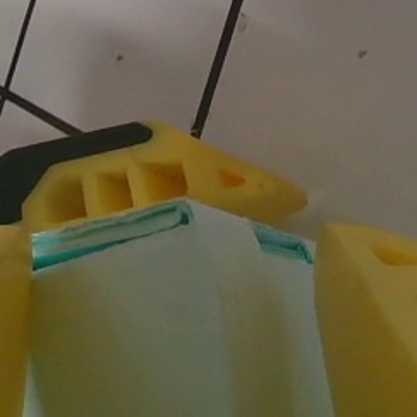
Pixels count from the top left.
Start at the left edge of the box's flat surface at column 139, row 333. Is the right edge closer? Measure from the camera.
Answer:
Yes.
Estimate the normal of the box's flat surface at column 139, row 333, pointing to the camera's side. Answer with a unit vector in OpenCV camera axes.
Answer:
x=-0.34, y=-0.07, z=-0.94
